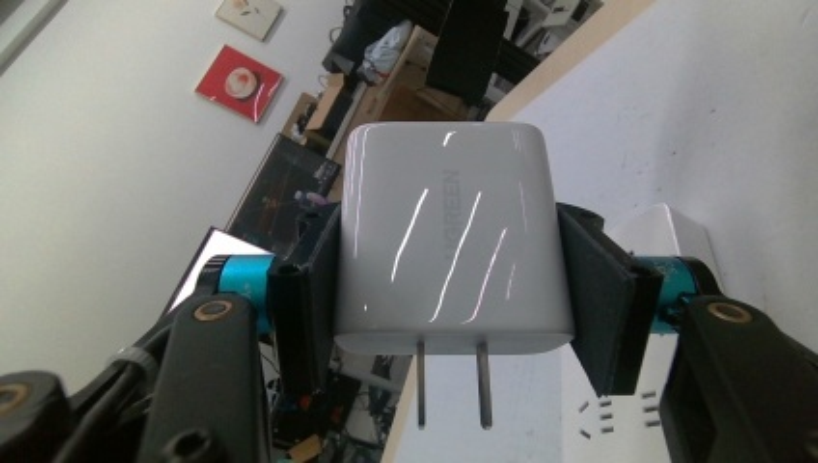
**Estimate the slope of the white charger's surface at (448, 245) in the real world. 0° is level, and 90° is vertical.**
66°

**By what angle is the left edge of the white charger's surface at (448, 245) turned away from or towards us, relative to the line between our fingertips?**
0°

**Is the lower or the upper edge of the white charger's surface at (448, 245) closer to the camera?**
lower

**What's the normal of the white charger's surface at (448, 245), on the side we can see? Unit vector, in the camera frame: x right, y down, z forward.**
[-0.01, -0.39, -0.92]

